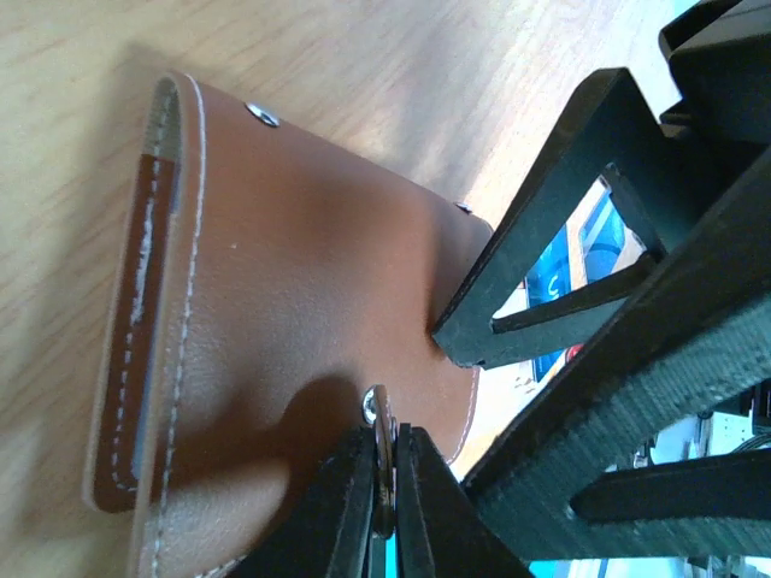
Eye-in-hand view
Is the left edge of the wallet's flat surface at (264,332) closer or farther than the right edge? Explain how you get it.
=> Normal (right, down, forward): [0.80, 0.02, -0.60]
Result: Closer
